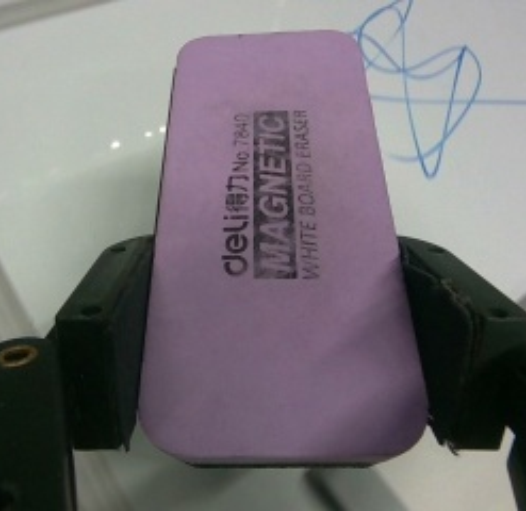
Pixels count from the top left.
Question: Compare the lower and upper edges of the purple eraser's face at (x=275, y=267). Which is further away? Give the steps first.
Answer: Normal (right, down, forward): (0.05, -0.42, -0.91)
Result: upper

